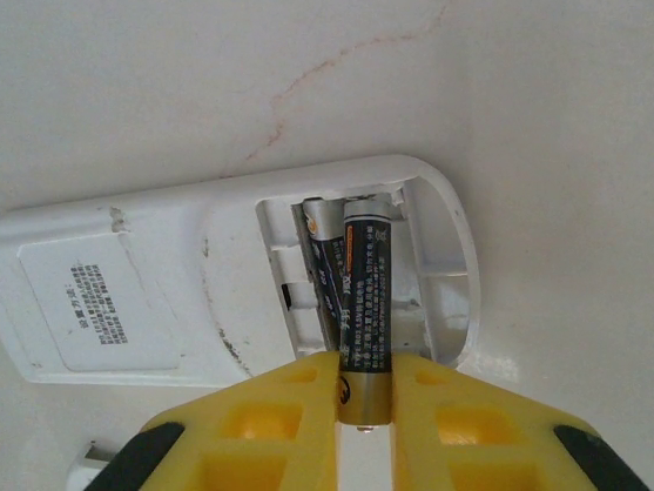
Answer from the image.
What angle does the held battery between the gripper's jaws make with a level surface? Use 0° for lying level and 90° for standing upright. 31 degrees
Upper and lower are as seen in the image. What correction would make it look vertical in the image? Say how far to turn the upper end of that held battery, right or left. turn it 1 degree left
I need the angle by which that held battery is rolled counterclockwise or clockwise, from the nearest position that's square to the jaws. 2 degrees clockwise
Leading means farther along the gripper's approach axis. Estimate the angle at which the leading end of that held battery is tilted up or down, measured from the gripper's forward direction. 50 degrees up
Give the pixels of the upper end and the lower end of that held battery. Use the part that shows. (370, 200) and (364, 428)
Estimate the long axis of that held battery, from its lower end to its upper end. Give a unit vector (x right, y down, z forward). (0.04, -0.99, 0.15)
